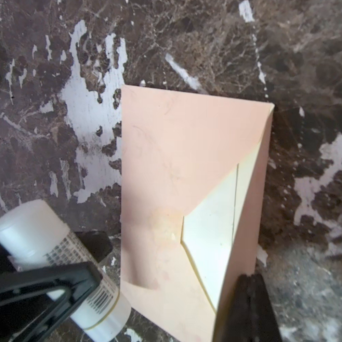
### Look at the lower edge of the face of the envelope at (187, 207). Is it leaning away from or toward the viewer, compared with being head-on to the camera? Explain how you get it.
Normal (right, down, forward): (-0.70, 0.19, -0.69)
Result: Away from the viewer

